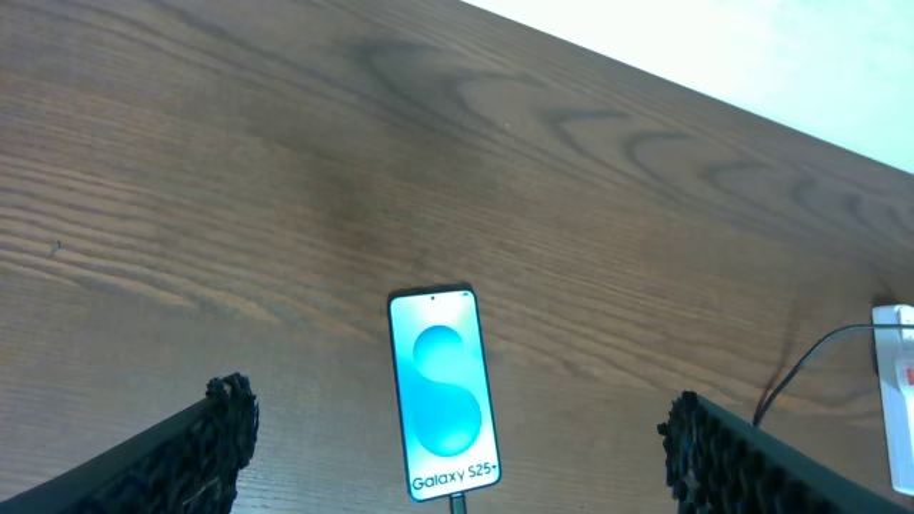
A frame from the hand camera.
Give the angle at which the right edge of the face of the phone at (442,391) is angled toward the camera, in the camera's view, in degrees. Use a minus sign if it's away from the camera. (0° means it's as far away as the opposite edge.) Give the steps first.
Normal (right, down, forward): x=0.26, y=-0.22, z=-0.94
Result: -13

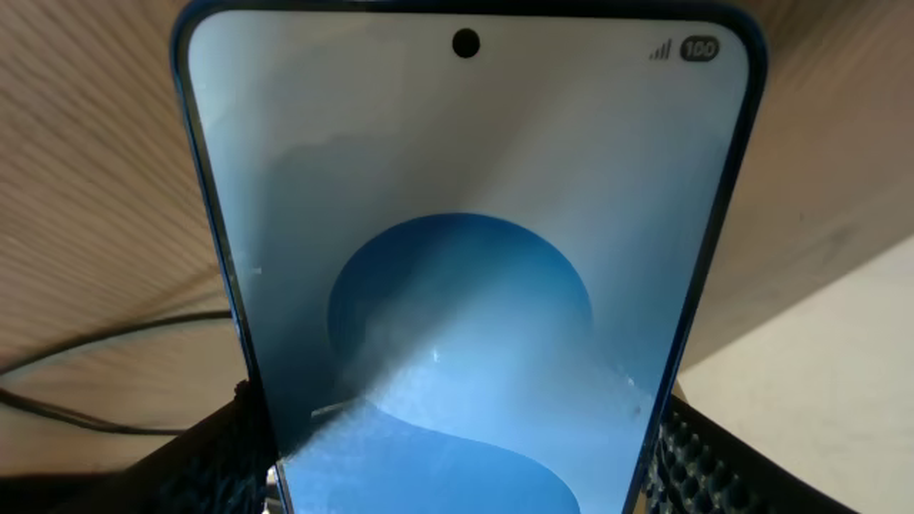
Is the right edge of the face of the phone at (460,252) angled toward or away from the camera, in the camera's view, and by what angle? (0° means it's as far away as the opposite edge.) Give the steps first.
Normal (right, down, forward): x=-0.03, y=0.43, z=-0.90
Result: toward by 1°

